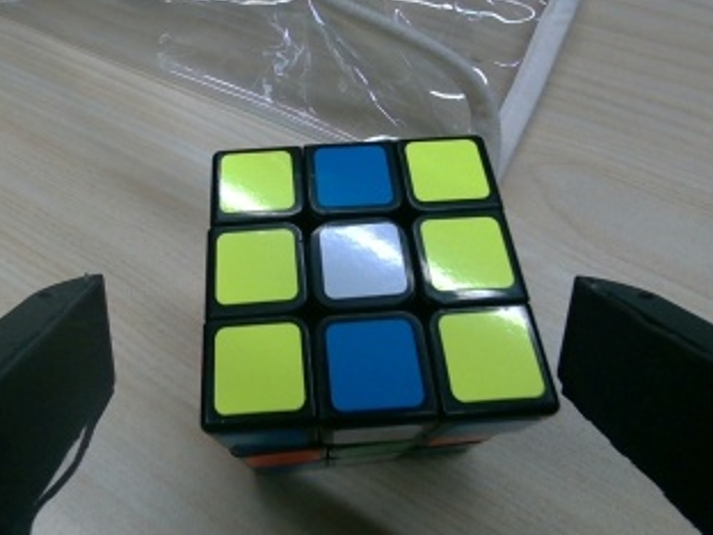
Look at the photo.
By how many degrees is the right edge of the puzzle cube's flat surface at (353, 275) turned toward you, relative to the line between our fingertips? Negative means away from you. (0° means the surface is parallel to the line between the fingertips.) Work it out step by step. Normal (right, down, forward): [0.05, -0.46, -0.89]
Line between the fingertips: [0.99, 0.00, 0.14]
Result: 4
